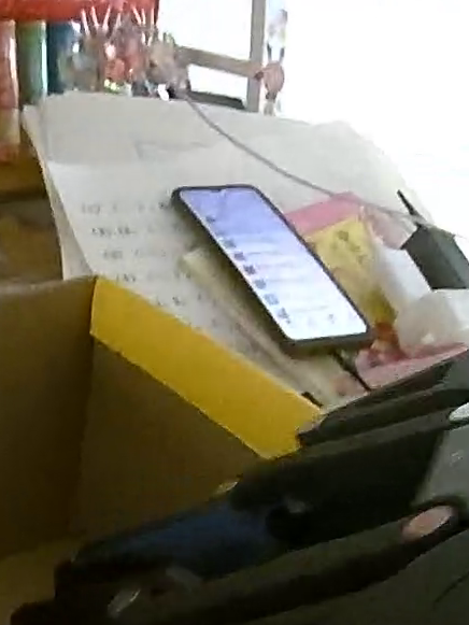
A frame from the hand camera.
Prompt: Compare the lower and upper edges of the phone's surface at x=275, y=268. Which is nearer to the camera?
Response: the lower edge

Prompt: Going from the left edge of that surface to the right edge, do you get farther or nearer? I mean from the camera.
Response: farther

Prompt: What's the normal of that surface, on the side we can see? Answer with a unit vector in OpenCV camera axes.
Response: (0.30, -0.72, -0.62)

